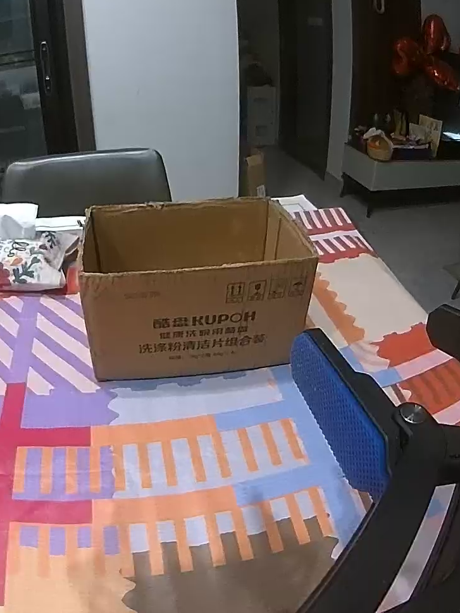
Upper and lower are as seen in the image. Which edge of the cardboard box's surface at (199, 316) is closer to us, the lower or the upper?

Upper

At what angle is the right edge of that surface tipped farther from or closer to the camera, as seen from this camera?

11 degrees farther

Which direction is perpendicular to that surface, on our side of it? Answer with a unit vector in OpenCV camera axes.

[0.21, 0.64, -0.74]

